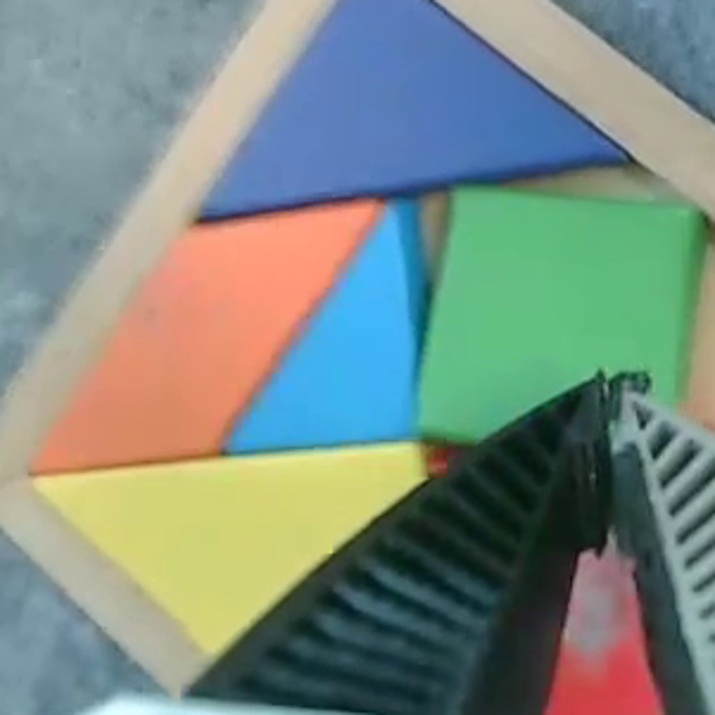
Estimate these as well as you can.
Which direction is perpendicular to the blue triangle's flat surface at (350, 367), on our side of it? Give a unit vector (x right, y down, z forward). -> x=-0.49, y=0.13, z=-0.86
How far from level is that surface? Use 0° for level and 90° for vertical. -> 1°.
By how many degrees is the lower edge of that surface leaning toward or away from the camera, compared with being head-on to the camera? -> 9° away.
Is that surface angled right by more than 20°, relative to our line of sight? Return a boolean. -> False
